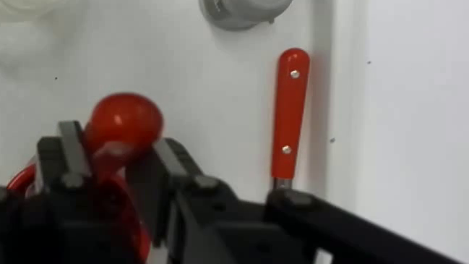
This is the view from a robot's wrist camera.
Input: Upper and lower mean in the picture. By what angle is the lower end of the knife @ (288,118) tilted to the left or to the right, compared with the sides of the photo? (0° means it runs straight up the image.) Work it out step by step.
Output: Ends: lower (281,188); upper (294,48)
Result: left by 5 degrees
